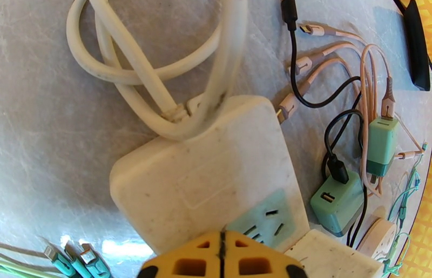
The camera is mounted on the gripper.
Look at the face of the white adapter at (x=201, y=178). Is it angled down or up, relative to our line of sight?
down
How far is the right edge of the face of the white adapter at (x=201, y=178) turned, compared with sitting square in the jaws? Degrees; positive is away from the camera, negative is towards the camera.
24
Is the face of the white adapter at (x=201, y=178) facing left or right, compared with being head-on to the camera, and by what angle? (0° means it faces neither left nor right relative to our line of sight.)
21 degrees right
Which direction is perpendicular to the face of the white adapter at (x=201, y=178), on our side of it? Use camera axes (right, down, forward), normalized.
(0.40, 0.15, -0.90)
